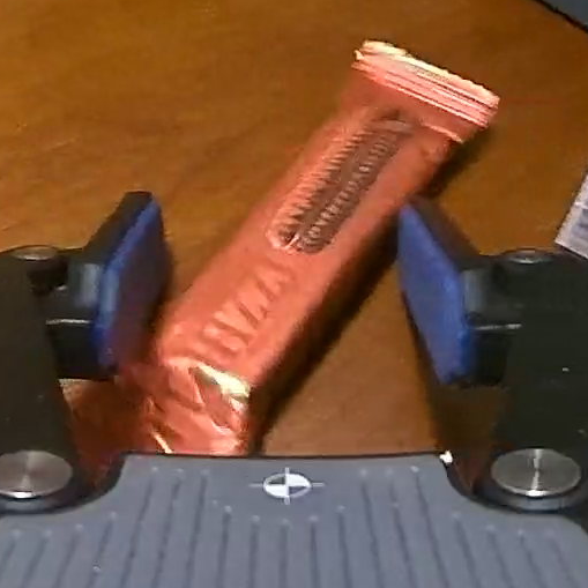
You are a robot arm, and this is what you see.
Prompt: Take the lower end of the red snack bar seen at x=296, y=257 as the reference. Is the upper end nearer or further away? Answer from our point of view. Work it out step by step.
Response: Ends: upper x=435, y=53; lower x=151, y=456
Axis, lower to upper (right, down, forward): (0.49, -0.72, 0.49)
Result: further away

